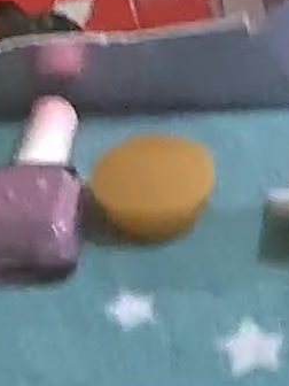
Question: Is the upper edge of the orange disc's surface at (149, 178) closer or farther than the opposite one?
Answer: Farther.

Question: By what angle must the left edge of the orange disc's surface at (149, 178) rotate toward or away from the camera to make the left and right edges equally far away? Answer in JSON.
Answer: {"turn": "toward", "degrees": 7}

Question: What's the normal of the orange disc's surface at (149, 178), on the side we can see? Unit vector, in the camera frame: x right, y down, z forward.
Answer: x=-0.09, y=-0.72, z=-0.68

